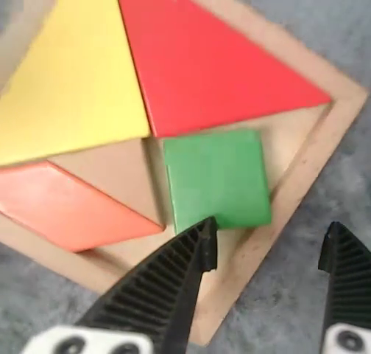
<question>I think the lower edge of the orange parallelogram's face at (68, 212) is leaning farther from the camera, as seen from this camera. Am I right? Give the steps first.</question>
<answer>Normal (right, down, forward): [-0.05, 0.16, -0.99]
Result: yes</answer>
